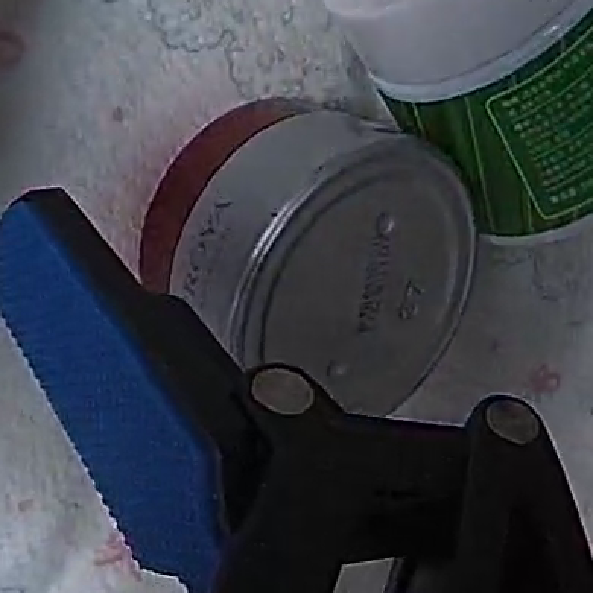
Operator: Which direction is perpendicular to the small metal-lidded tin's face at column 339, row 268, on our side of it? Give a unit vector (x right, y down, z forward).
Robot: [0.54, 0.33, -0.77]
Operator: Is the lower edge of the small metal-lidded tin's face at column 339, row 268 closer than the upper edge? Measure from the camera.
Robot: Nope
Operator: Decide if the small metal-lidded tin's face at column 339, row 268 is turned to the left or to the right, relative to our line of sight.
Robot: Right
